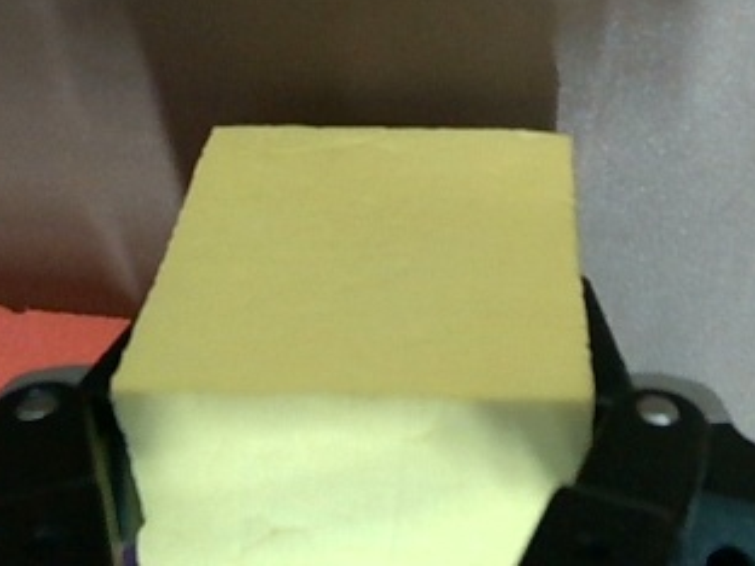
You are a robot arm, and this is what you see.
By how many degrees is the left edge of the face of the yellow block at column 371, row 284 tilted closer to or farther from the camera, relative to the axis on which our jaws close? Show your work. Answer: Normal (right, down, forward): (-0.02, -0.69, -0.73)
Line between the fingertips: (1.00, -0.01, -0.07)
Result: 2 degrees closer.
